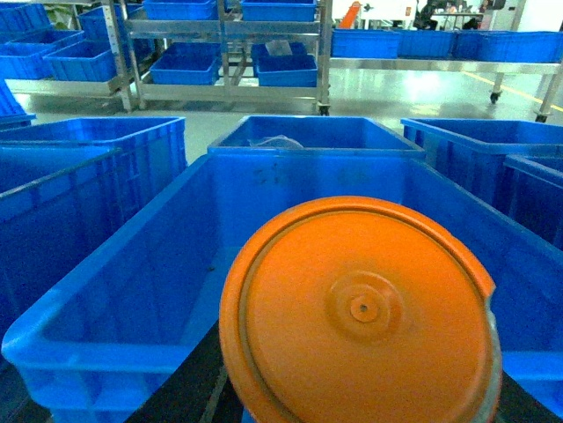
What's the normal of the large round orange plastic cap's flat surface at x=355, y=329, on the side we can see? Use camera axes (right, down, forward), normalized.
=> x=-0.02, y=-0.25, z=-0.97
